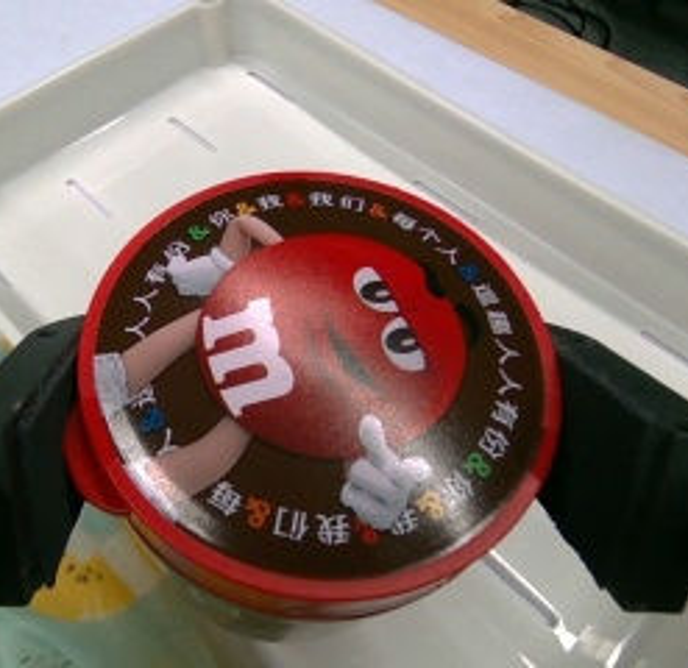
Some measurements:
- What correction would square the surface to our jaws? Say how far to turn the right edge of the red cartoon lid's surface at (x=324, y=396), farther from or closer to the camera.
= turn it closer to the camera by 1 degree
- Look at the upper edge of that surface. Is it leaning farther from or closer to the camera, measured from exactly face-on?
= farther
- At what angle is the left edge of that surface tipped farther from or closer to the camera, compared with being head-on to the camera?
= closer by 9 degrees
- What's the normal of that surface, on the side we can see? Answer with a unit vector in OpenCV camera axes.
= (0.16, -0.49, -0.86)
